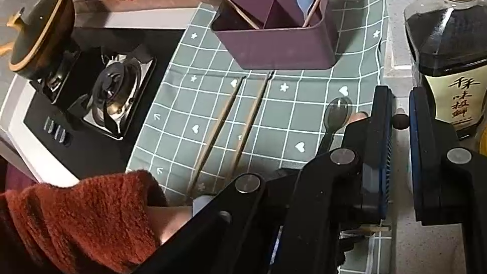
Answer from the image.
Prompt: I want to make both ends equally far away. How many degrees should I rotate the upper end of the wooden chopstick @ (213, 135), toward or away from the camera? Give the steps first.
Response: Ends: upper (244, 76); lower (187, 195)
Axis, lower to upper (right, down, forward): (0.44, -0.88, 0.17)
Result: Turn it 8 degrees toward the camera

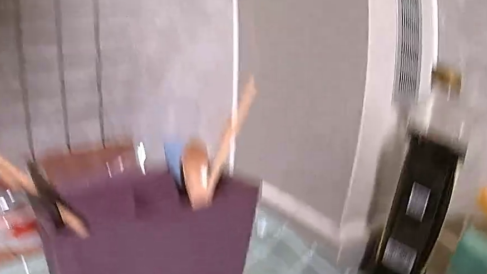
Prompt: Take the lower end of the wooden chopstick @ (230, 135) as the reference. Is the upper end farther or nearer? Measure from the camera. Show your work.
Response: Ends: upper (255, 78); lower (204, 192)
Axis, lower to upper (right, down, forward): (0.38, -0.84, 0.38)
Result: Farther

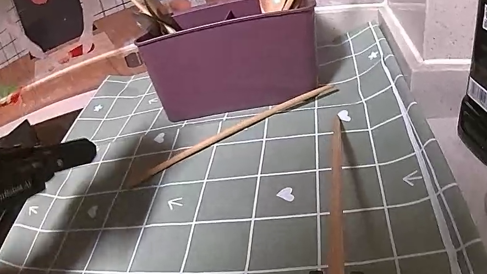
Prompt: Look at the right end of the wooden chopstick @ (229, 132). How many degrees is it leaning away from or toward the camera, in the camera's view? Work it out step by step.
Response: Ends: right (336, 84); left (127, 186)
Axis, left to right (right, down, forward): (0.89, -0.42, 0.15)
Result: 8 degrees away from the camera

